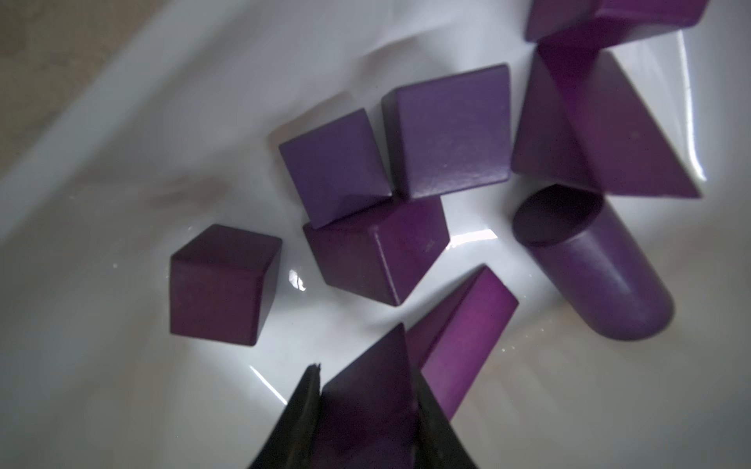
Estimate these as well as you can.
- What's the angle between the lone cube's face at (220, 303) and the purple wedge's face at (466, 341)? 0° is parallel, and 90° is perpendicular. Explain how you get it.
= Normal (right, down, forward): x=0.11, y=0.37, z=-0.92
Other normal: x=0.30, y=0.03, z=-0.95
Result: 22°.
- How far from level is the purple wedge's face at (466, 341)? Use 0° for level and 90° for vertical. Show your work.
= Normal (right, down, forward): x=0.30, y=0.03, z=-0.95
Up: x=0.08, y=0.35, z=-0.94
Result: 22°.
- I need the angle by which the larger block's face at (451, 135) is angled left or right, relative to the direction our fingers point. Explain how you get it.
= Normal (right, down, forward): x=0.07, y=0.36, z=-0.93
Fingers: x=-0.04, y=-0.47, z=0.88
Result: 1° right.
